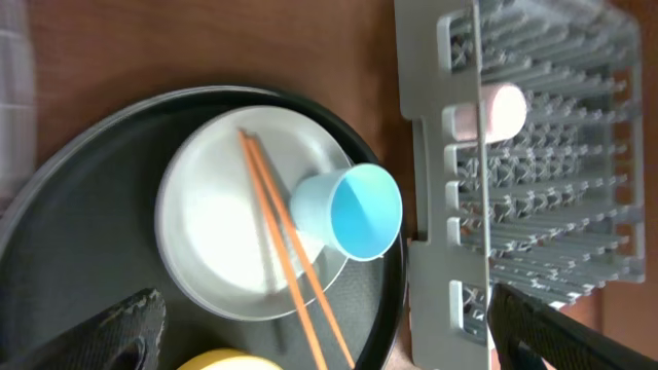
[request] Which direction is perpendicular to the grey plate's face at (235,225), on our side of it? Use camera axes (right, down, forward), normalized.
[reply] [0.53, 0.01, -0.85]
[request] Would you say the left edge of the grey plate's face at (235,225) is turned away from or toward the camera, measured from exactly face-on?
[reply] toward
